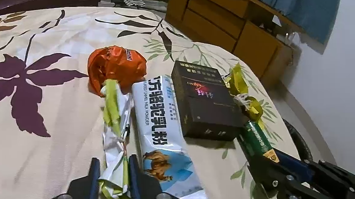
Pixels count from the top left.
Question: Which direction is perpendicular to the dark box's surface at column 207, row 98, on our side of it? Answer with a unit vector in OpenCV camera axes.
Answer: [0.31, -0.71, -0.63]

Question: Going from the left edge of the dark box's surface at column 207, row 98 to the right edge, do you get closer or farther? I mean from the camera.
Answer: Farther

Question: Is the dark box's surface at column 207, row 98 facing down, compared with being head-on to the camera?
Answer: No

